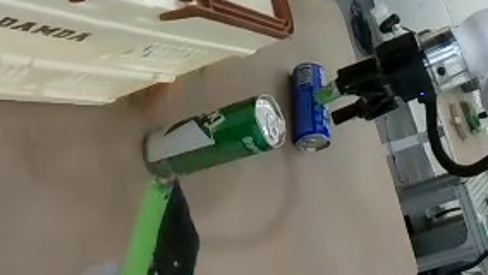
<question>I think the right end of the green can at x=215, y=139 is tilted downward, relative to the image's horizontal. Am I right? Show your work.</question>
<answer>Ends: right x=284, y=115; left x=145, y=162
Result: No</answer>
